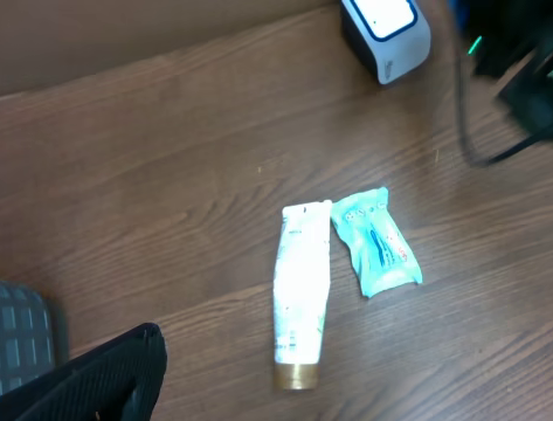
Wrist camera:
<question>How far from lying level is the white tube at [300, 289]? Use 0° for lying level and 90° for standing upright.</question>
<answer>6°</answer>
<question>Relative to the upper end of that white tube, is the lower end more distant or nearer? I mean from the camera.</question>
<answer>nearer</answer>
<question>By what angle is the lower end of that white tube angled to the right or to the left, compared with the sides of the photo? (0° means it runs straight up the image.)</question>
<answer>3° left</answer>
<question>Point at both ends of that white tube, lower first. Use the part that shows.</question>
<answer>[295, 388] and [306, 198]</answer>
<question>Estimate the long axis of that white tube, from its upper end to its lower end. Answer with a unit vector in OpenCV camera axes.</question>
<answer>(-0.08, 0.92, -0.38)</answer>
